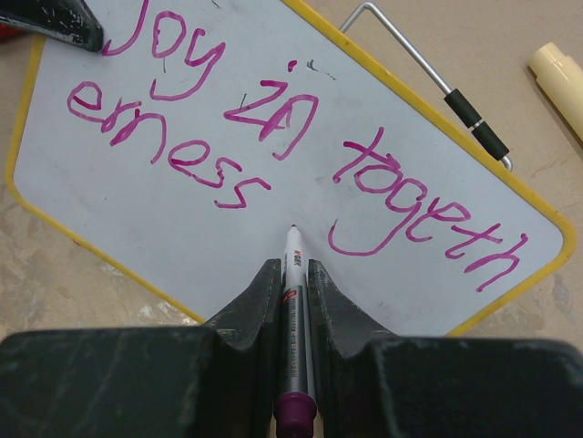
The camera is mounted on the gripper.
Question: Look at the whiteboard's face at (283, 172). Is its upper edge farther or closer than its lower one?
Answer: closer

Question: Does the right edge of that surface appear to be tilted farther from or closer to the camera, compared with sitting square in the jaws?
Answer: closer

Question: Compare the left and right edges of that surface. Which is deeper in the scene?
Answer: left

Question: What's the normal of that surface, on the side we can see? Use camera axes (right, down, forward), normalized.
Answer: [-0.19, 0.39, -0.90]

